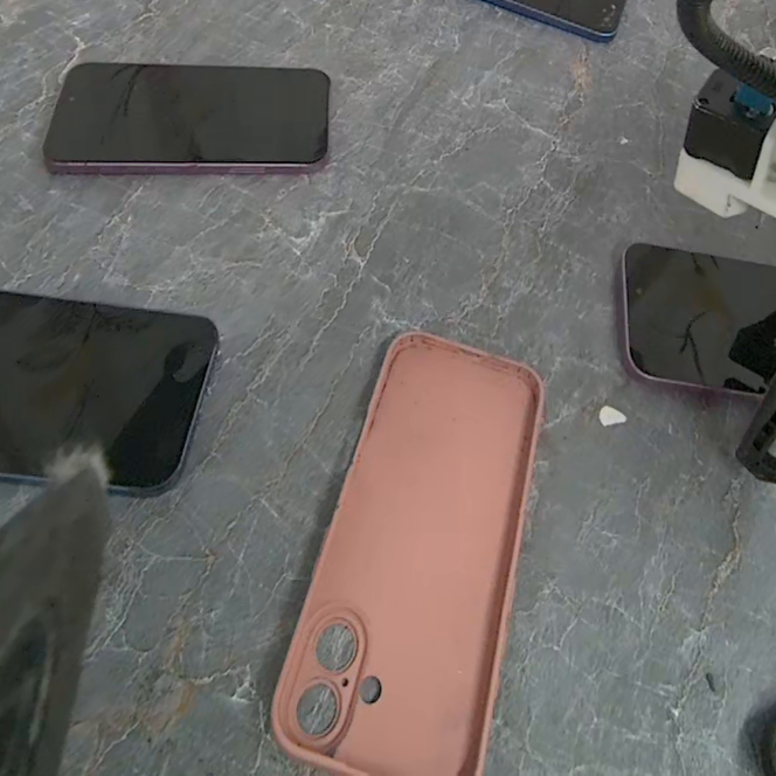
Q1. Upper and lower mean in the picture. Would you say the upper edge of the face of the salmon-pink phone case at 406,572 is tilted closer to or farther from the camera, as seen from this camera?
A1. Farther from the camera

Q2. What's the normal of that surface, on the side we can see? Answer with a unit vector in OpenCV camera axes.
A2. (0.03, -0.43, -0.90)

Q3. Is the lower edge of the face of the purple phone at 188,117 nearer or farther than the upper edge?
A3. Nearer

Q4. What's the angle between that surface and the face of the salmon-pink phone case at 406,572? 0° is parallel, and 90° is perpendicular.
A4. 3 degrees

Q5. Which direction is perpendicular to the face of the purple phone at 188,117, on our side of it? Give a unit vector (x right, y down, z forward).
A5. (0.07, -0.42, -0.91)

